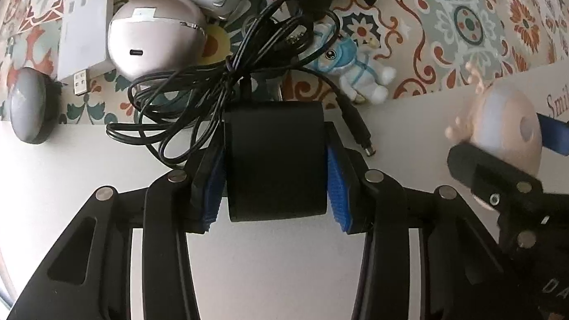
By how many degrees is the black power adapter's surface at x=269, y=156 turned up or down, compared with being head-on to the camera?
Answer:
down by 6°
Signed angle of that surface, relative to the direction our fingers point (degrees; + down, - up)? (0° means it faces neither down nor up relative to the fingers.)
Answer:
-30
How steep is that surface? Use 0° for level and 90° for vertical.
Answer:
6°
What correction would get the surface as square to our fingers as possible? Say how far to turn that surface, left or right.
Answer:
turn it left by 2°
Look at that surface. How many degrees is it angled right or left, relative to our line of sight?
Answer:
right by 1°
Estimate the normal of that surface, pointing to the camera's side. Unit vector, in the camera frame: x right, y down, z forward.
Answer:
(0.08, 0.11, -0.99)
